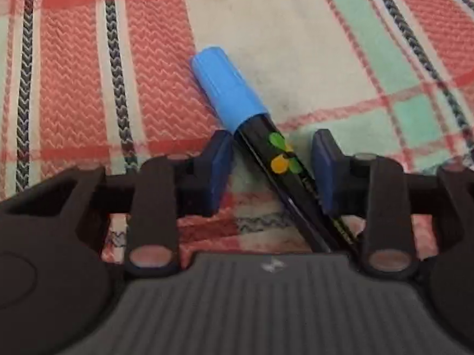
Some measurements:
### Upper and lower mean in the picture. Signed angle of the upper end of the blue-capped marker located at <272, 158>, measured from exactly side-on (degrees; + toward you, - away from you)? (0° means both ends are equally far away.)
-23

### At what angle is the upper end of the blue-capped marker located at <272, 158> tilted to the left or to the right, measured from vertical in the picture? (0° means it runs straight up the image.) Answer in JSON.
{"direction": "left", "degrees": 34}

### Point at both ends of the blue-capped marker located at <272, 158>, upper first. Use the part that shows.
<202, 50> and <345, 262>

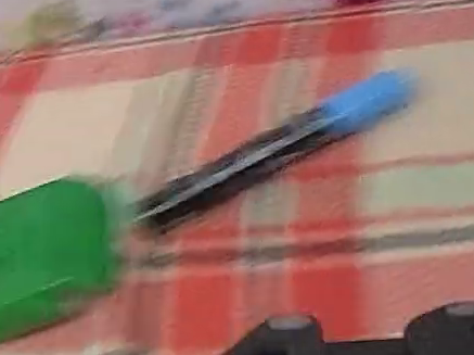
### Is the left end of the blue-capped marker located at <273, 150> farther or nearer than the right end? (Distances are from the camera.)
Nearer.

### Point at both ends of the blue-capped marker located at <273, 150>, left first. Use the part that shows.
<138, 224> and <413, 80>

